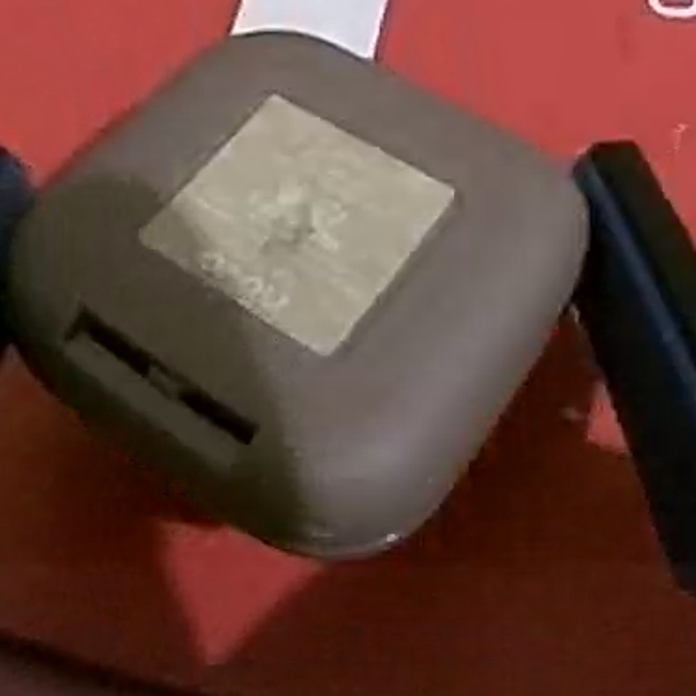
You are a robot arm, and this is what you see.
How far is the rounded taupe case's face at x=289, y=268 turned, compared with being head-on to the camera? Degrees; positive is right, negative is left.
-2
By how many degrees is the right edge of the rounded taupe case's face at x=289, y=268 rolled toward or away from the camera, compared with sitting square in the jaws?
Toward the camera by 2°.
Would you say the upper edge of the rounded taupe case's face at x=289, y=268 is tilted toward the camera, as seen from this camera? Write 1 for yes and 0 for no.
0
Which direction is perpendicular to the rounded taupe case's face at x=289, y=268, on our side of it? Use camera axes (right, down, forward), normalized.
(0.01, -0.44, -0.90)
